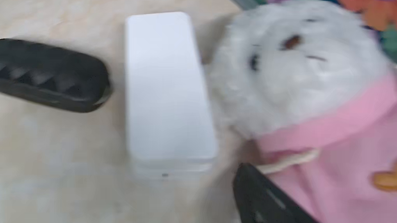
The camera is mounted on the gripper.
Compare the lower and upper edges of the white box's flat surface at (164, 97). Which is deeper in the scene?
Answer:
the upper edge
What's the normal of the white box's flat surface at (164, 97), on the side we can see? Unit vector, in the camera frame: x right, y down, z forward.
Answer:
(0.18, -0.44, -0.88)
